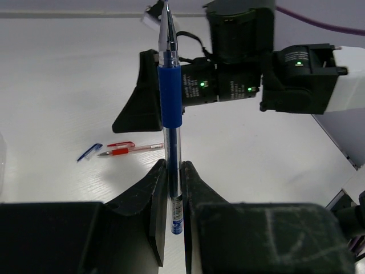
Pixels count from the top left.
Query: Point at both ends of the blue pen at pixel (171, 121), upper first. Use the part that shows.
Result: (166, 0) and (176, 233)
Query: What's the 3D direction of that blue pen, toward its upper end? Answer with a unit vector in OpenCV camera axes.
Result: (-0.01, -0.85, -0.53)
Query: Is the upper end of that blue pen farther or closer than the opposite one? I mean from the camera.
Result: Closer.
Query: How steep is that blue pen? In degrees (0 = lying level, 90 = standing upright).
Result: 56 degrees.
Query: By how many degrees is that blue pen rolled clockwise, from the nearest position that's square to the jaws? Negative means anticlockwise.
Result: 0
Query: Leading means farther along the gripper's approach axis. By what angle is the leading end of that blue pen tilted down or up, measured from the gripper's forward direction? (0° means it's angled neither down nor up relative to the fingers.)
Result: Up by 72 degrees.
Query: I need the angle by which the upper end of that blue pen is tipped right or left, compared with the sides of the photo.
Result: Left by 2 degrees.
